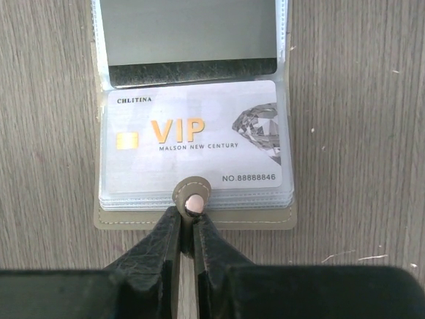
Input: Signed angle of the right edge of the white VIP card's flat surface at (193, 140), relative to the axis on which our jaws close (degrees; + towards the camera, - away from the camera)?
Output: 6
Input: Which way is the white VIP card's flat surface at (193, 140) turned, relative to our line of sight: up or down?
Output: up
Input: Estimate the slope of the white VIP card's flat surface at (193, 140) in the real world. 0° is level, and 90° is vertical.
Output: 16 degrees
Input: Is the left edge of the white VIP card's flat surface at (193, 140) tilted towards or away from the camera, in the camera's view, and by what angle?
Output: away from the camera by 6 degrees
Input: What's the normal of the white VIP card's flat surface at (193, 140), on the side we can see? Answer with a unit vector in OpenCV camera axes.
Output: [-0.05, -0.13, -0.99]
